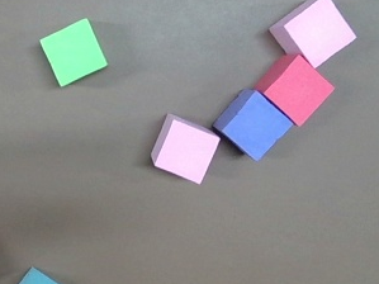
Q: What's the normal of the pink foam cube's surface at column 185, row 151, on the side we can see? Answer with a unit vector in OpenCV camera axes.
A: x=0.11, y=0.16, z=-0.98
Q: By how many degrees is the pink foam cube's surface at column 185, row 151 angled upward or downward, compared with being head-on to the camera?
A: Downward by 10°.
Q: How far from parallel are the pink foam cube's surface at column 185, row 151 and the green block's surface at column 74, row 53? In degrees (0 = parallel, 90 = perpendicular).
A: 1°.
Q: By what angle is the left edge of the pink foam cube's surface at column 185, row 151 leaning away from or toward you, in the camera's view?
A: Toward me by 6°.
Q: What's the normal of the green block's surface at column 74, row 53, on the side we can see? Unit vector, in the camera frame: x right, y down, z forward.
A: x=0.12, y=0.18, z=-0.98
